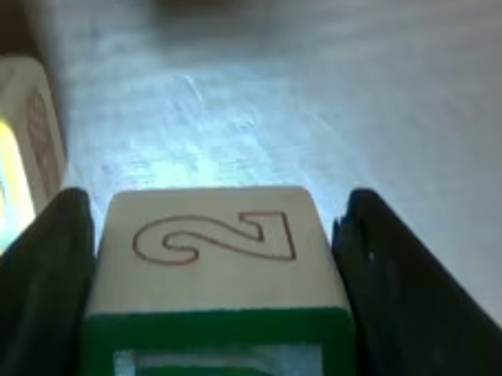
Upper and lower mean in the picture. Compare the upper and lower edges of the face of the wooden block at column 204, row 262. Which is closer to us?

the lower edge

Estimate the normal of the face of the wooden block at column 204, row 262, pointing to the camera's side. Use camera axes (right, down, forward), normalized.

[-0.02, -0.90, -0.43]

